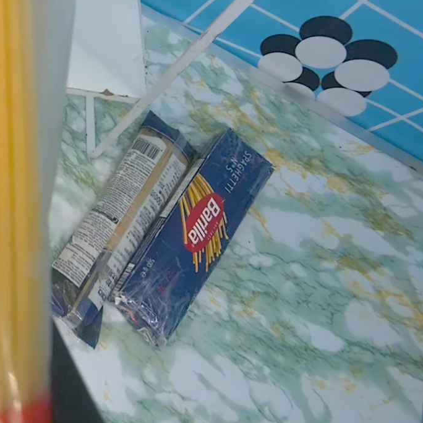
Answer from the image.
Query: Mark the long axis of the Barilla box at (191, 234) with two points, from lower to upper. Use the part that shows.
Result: (133, 328) and (249, 138)
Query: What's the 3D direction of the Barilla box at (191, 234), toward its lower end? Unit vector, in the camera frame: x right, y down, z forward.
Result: x=-0.44, y=0.72, z=-0.54
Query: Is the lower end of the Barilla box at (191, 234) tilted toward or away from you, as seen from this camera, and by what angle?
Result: toward by 31°
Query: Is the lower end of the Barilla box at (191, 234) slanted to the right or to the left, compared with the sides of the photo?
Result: left
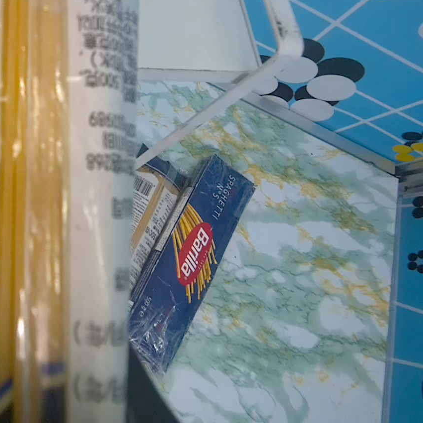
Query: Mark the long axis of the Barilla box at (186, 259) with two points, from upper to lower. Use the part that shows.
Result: (232, 163) and (137, 360)
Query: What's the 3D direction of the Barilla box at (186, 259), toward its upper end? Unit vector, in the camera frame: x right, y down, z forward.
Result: x=0.41, y=-0.80, z=0.44
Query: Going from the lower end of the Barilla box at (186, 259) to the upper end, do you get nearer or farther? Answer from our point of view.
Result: farther
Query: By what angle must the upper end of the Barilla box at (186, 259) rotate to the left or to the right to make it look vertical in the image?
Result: turn it left by 26°
